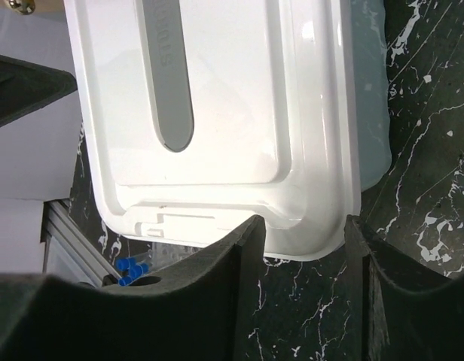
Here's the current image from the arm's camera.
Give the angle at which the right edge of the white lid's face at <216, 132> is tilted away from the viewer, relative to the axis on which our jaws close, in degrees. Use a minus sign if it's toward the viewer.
-27
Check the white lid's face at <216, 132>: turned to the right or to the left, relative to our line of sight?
Left
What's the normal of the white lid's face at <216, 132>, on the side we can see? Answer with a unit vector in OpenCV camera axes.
[-0.65, 0.16, -0.74]
